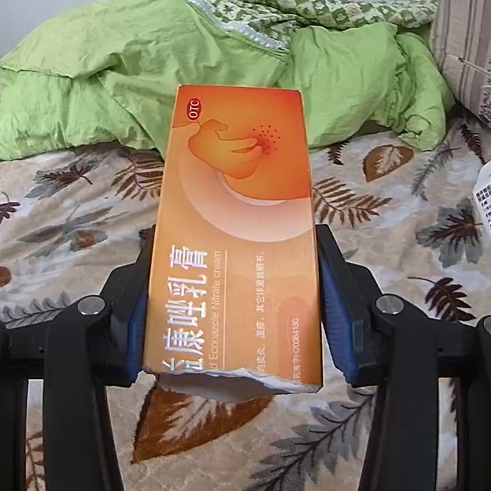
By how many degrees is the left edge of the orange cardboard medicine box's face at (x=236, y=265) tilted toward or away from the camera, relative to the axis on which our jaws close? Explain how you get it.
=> Normal (right, down, forward): [0.12, -0.37, -0.92]
Line between the fingertips: [1.00, 0.00, 0.03]
Result: 5° toward
